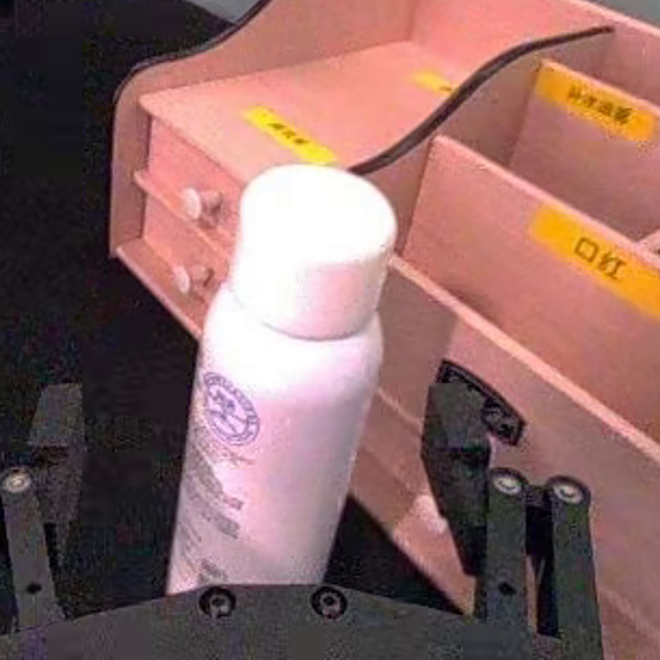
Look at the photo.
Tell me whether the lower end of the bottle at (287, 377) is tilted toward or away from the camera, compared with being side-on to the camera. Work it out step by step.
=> Ends: lower (239, 611); upper (329, 167)
Axis, upper to lower (right, down, forward): x=-0.19, y=0.81, z=0.56
Result: away
